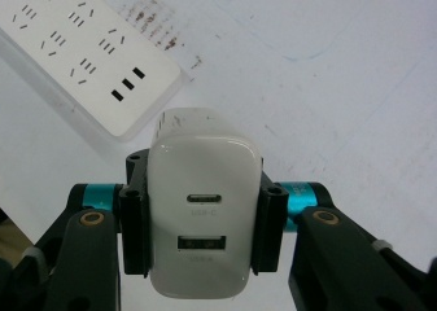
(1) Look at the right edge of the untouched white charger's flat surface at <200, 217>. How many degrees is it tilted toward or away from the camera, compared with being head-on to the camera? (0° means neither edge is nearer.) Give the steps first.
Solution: Normal (right, down, forward): [0.18, 0.30, -0.94]
Result: Away by 7 deg.
